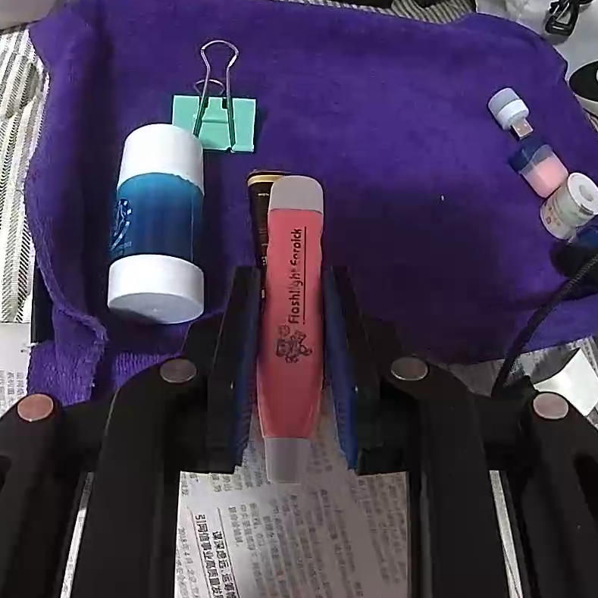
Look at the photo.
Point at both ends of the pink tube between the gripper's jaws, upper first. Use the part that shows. 295,176 and 285,482
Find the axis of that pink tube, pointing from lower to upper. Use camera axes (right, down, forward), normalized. [0.03, -0.98, 0.19]
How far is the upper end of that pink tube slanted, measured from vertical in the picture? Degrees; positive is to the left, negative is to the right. -2
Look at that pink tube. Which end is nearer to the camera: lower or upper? the lower end
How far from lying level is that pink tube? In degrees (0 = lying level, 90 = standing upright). 10°
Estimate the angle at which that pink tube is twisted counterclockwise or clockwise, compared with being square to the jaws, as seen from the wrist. clockwise by 3°
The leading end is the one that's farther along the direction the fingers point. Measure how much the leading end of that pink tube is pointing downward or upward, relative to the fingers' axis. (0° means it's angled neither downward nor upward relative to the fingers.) upward by 47°
